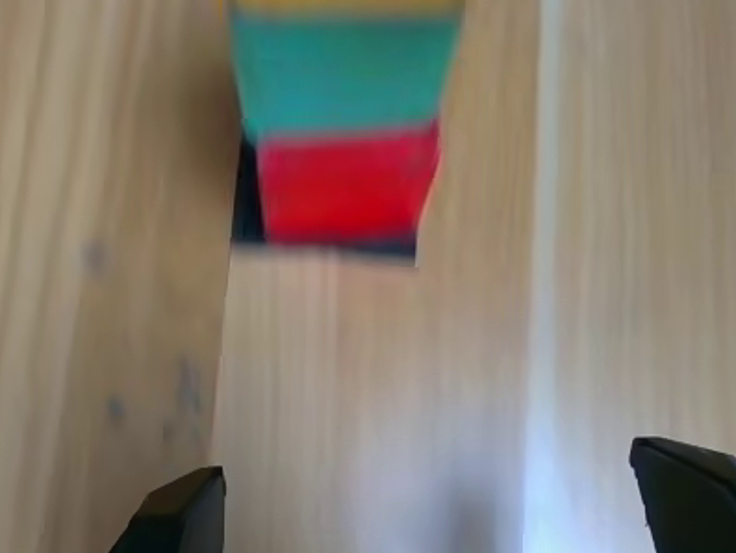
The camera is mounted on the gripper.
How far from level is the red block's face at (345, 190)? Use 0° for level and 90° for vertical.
89 degrees

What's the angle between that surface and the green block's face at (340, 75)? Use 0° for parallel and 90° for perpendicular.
1 degree

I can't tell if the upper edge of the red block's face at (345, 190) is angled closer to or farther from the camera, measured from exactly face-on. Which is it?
closer

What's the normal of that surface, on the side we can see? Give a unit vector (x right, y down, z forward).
[0.07, 0.93, -0.36]

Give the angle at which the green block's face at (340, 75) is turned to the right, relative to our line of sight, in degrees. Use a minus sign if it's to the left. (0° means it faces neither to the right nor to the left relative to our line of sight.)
4

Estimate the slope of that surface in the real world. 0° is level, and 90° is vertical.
88 degrees

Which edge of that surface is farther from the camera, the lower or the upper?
lower

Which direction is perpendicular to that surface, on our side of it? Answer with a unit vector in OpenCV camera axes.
[0.05, 0.93, -0.37]

